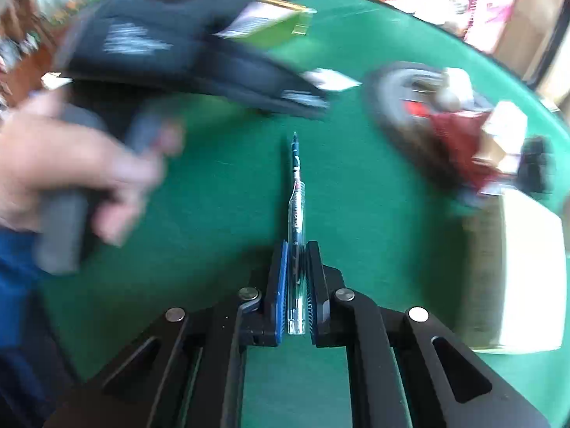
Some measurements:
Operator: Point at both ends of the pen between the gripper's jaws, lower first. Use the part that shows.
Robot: (296,334) and (297,132)
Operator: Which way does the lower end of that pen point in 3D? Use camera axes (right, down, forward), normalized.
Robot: x=-0.03, y=0.86, z=-0.51
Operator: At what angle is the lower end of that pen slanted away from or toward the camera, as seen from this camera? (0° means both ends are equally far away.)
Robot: 31° toward the camera.
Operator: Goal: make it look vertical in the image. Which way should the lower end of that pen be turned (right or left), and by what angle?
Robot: 0°.
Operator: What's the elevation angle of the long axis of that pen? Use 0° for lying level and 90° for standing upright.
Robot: 4°.
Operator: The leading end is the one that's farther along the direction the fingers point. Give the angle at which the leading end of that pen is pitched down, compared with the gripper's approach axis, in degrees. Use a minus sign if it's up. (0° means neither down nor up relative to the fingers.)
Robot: -38
